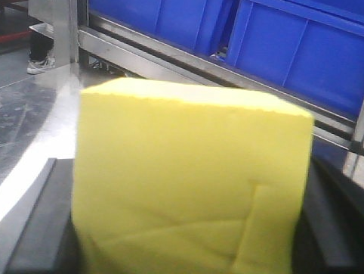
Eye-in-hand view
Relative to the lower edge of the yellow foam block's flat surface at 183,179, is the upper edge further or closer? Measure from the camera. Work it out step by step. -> Normal (right, down, forward): (-0.04, 0.29, -0.95)
Result: Closer
